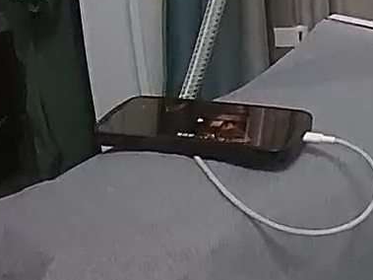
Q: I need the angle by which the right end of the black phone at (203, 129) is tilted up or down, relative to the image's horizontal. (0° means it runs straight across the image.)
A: down by 7 degrees
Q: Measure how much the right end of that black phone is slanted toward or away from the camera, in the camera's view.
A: toward the camera by 24 degrees
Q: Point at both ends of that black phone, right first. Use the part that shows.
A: (309, 143) and (98, 117)
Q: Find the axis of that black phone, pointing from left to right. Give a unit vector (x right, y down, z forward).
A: (0.90, 0.13, -0.42)
